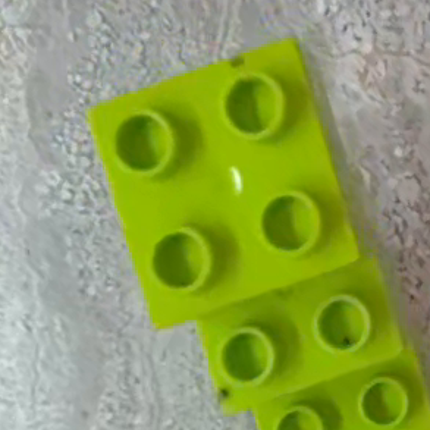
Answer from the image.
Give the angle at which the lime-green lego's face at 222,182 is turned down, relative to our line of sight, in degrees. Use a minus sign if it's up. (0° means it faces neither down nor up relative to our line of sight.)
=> -2
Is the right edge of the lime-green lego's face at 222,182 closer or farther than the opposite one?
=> Closer
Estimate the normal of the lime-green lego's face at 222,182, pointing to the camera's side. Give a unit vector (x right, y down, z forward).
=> [-0.22, -0.01, -0.98]
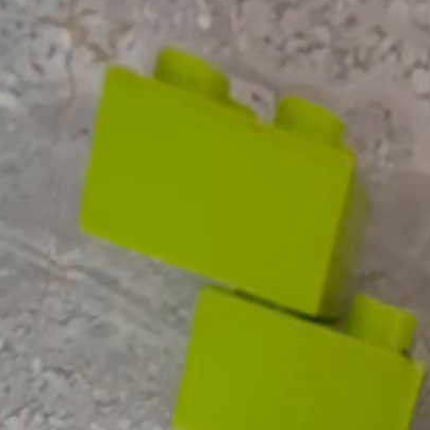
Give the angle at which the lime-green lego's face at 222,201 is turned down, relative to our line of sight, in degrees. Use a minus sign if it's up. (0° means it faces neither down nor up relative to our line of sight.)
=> -8
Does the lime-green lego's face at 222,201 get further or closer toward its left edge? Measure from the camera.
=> Further
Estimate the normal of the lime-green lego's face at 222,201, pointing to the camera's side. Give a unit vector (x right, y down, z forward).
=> [-0.24, -0.12, -0.96]
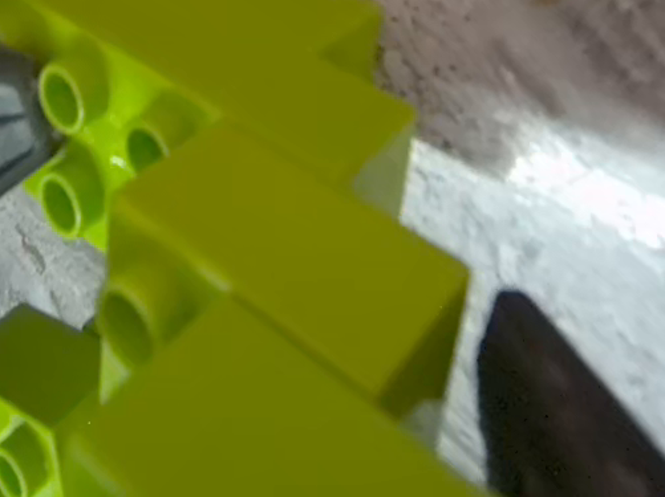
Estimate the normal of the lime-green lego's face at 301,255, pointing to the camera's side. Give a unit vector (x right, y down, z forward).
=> [0.11, -0.64, -0.76]
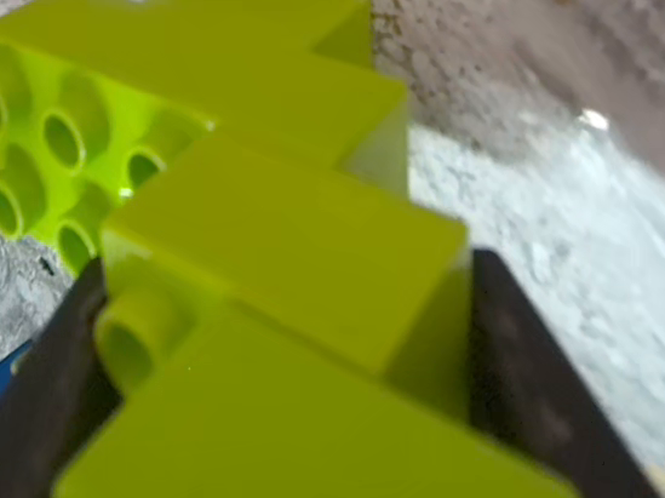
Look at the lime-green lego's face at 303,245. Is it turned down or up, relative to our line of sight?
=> Up
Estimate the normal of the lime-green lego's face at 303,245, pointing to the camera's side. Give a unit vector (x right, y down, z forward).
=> [0.00, -0.71, -0.71]
